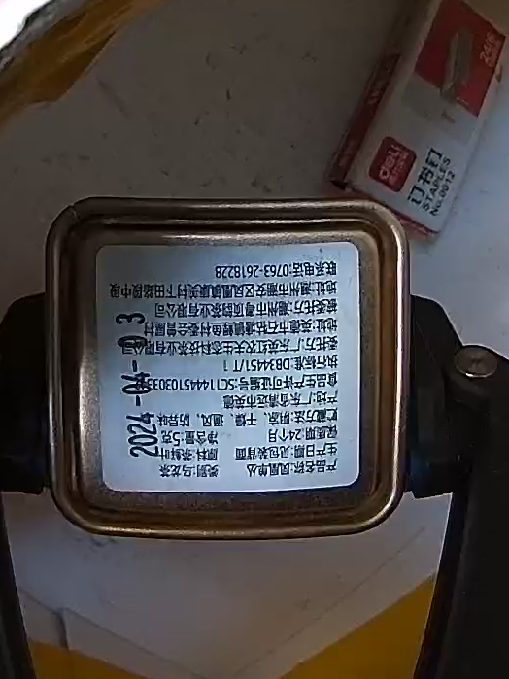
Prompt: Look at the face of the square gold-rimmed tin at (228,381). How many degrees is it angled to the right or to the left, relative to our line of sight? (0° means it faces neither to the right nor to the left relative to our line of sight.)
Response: 4 deg right.

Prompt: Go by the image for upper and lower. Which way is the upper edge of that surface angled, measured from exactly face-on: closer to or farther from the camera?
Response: Closer.

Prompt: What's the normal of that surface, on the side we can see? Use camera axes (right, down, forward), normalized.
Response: x=0.11, y=0.16, z=-0.98

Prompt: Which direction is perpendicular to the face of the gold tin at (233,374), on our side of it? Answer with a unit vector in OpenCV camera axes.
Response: x=0.11, y=0.16, z=-0.98

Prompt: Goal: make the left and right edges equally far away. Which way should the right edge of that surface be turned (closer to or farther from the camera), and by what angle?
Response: Turn it 4 deg closer to the camera.

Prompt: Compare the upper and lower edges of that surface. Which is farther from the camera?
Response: Lower.

